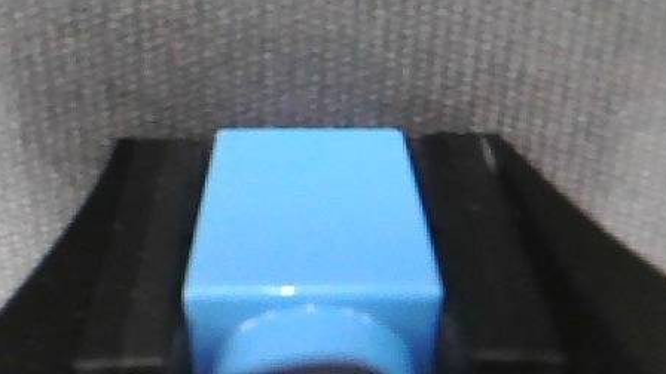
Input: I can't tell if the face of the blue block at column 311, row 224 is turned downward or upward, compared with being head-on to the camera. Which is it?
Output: upward
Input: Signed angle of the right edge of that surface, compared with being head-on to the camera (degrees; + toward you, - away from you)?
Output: -4
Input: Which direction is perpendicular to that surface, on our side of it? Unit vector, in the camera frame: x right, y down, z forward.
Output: [0.06, -0.79, -0.60]
